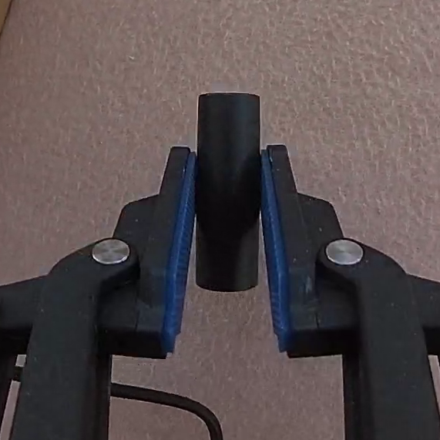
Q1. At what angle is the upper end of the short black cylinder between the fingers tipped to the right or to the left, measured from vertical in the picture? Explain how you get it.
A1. Ends: upper 226,92; lower 228,292
Result: 1° left.

